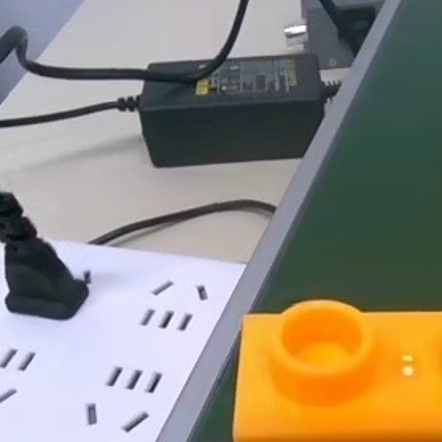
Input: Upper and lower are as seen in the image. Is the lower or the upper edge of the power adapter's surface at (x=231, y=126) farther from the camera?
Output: The lower edge.
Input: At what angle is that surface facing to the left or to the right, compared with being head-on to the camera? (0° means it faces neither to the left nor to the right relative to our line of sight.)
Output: To the left by 3°.
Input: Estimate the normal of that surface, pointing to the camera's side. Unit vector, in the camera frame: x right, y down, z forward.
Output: x=-0.06, y=0.54, z=-0.84
